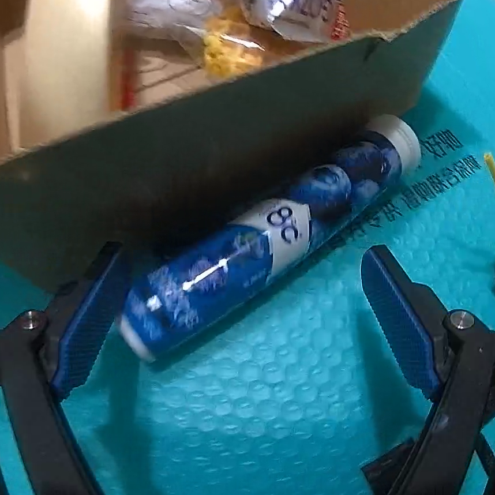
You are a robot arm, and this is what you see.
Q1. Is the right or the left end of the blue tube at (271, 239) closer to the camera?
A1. the left end

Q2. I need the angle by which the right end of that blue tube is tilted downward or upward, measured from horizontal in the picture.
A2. 35° upward

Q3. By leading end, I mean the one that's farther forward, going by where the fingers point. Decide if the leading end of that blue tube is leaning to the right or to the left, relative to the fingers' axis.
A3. to the right

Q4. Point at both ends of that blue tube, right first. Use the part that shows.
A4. (412, 130) and (122, 334)

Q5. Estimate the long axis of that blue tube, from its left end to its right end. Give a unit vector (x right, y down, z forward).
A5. x=0.80, y=-0.55, z=0.25

